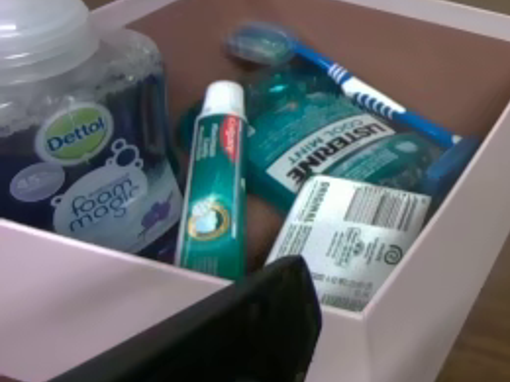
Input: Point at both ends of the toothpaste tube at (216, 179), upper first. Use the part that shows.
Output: (223, 81) and (208, 282)
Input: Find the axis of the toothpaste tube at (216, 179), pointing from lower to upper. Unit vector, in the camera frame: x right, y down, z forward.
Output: [-0.01, -0.87, 0.49]
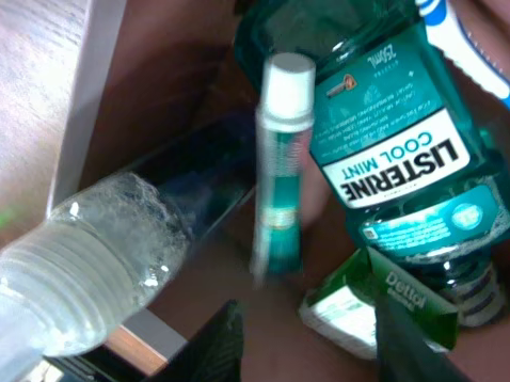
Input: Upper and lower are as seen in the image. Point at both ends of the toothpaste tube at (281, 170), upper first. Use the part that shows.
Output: (287, 53) and (274, 283)
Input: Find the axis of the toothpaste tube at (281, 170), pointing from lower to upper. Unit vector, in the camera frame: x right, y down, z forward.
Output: [-0.01, -0.71, -0.71]
